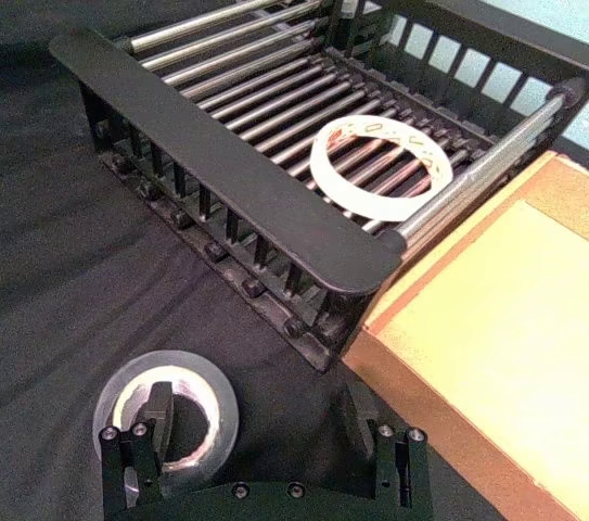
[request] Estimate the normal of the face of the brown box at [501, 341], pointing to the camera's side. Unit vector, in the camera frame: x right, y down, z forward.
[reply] (0.16, -0.61, -0.78)
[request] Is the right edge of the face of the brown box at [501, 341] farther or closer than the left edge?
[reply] farther
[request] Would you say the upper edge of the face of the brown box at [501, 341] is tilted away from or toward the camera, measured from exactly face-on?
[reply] away from the camera
